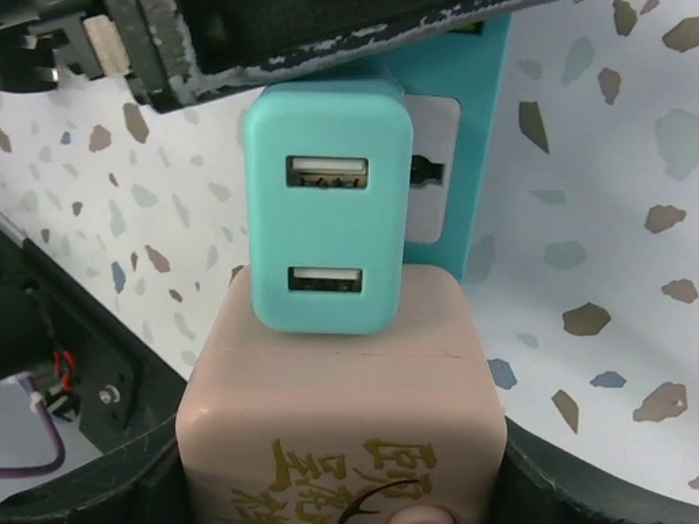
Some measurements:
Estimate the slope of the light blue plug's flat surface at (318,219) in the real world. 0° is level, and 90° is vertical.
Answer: 28 degrees
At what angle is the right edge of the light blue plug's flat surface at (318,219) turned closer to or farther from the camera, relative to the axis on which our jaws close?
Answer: closer to the camera by 4 degrees
